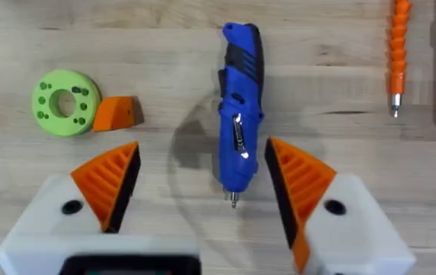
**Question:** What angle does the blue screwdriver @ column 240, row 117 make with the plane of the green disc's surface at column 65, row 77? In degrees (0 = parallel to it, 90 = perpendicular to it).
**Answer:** 3 deg

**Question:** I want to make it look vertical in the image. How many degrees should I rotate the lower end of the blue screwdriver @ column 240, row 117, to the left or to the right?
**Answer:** turn it 3 deg right

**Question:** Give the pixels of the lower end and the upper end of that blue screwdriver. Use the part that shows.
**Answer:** column 235, row 208 and column 245, row 22

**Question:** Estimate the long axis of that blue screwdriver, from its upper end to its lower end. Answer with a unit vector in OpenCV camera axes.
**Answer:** x=-0.05, y=1.00, z=0.04

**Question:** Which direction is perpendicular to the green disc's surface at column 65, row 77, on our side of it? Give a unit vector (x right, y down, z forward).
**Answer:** x=0.00, y=0.10, z=-1.00

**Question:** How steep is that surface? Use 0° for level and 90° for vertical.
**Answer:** 0 deg

